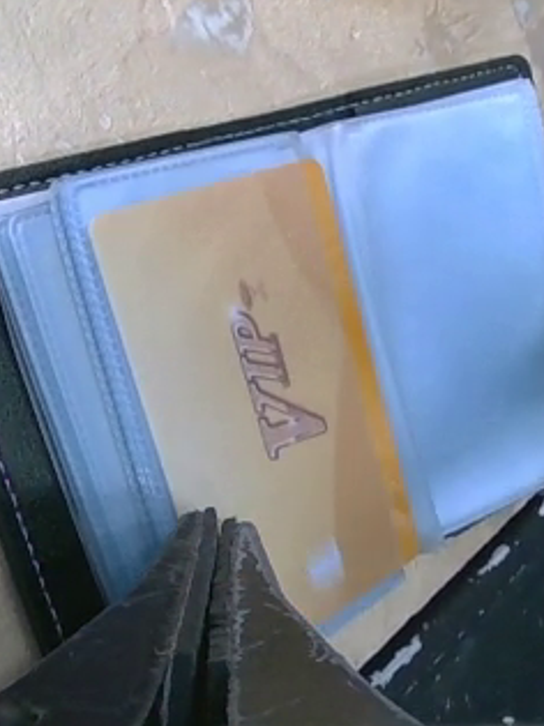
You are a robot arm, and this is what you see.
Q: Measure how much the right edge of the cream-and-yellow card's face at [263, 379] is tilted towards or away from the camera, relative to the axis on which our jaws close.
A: away by 37°
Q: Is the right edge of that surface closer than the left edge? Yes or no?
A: no
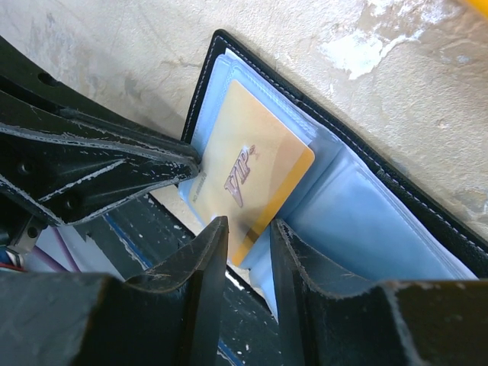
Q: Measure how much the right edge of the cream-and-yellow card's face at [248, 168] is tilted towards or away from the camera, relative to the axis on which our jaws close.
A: towards by 46°
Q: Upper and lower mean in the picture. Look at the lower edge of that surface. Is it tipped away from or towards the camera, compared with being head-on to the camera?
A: away
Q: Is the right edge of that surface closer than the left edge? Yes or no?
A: yes
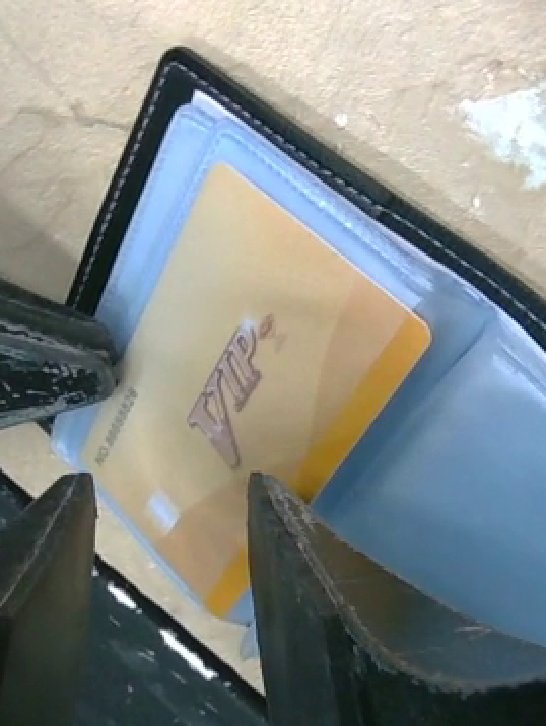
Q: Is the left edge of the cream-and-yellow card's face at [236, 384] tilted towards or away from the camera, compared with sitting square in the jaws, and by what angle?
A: away by 41°
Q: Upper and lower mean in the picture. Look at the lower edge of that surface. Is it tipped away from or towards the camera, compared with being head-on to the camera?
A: away
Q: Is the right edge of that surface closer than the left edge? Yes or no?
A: yes
